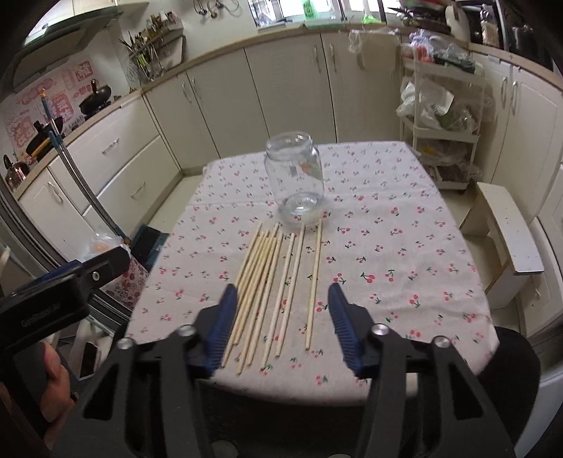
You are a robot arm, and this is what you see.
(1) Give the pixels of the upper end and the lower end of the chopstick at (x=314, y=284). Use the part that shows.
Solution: (x=320, y=219) and (x=306, y=349)
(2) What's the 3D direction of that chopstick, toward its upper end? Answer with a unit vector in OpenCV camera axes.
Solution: x=0.18, y=-0.72, z=0.67
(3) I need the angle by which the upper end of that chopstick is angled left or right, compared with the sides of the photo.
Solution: right by 6°
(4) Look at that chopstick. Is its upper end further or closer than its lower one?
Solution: further
